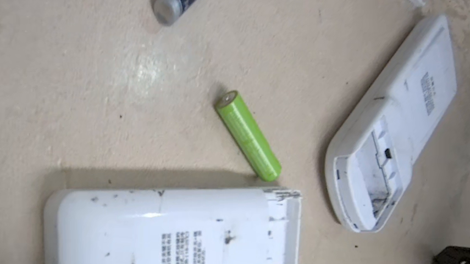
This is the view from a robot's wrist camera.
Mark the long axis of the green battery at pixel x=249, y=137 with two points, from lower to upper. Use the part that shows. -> x=274, y=179 and x=223, y=95
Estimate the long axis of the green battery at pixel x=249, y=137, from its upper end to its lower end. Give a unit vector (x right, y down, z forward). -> (0.50, 0.74, 0.46)
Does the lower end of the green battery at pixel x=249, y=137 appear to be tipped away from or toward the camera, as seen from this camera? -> away from the camera
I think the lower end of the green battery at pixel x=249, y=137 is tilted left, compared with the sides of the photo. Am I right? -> no
